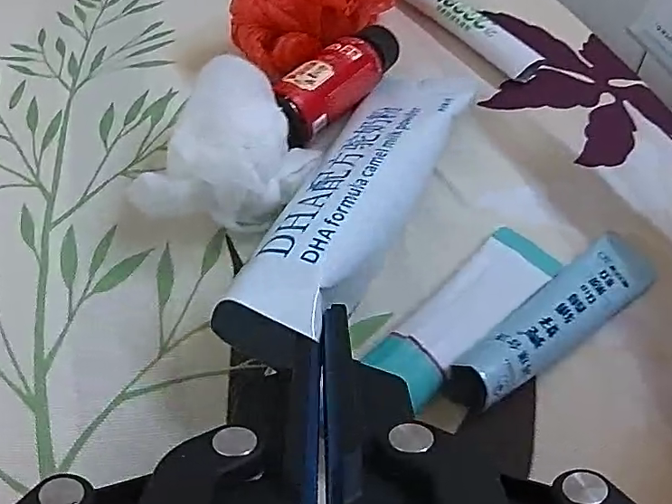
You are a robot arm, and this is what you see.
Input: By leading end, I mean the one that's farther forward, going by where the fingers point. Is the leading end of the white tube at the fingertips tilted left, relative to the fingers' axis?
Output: No
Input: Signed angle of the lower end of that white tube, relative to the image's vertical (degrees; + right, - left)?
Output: -37
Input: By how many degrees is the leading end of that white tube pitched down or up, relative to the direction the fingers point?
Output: Up by 26°
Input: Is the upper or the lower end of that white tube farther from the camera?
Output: The upper end
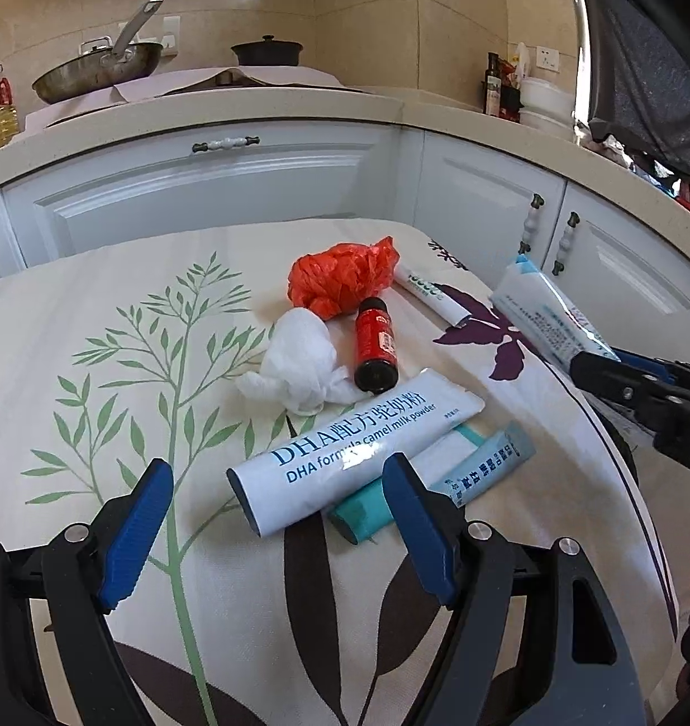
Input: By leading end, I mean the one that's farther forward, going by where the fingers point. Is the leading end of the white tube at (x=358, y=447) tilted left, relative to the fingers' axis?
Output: No
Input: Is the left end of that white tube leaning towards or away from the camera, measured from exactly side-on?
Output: Towards the camera
